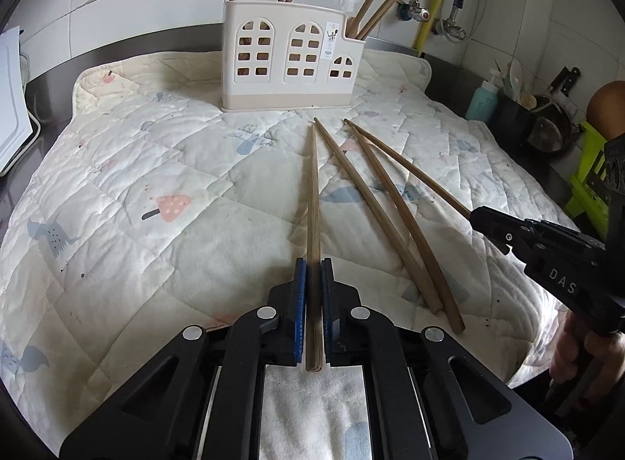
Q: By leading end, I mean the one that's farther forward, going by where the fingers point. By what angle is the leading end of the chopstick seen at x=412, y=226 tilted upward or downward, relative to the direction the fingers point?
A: Up by 29 deg.
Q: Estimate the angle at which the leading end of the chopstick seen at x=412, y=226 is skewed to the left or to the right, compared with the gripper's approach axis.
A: Left by 11 deg.
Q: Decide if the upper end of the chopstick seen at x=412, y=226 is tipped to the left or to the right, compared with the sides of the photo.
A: Left.
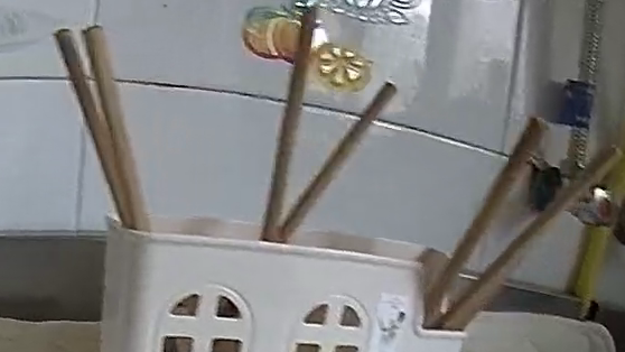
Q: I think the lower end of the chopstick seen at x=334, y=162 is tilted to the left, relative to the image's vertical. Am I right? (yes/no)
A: Yes.
